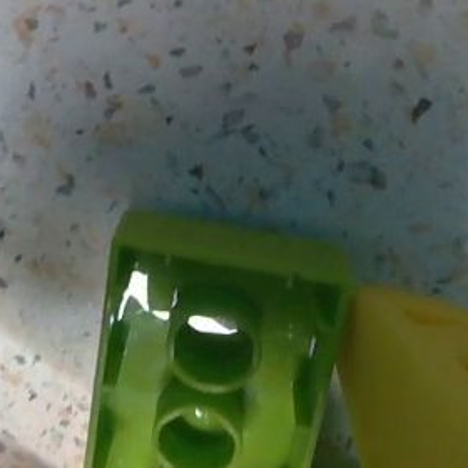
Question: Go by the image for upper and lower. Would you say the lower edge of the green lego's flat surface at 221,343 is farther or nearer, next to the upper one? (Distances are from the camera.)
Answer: farther

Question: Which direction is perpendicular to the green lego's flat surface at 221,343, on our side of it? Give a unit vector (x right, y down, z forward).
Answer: (-0.01, 0.45, -0.89)

